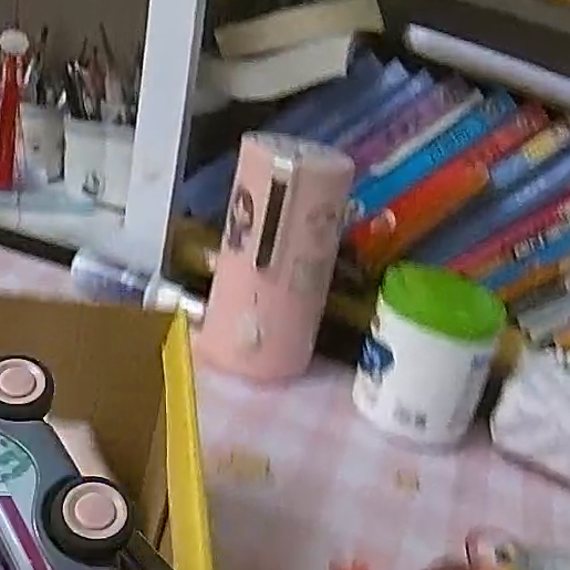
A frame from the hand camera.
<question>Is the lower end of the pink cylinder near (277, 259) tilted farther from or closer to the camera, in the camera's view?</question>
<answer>farther</answer>
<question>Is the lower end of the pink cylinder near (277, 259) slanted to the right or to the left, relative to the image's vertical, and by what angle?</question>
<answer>left by 13 degrees</answer>
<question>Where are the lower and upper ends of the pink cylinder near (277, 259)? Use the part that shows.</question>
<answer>(247, 378) and (302, 139)</answer>
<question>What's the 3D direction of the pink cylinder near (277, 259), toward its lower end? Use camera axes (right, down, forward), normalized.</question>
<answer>x=-0.23, y=0.91, z=0.34</answer>
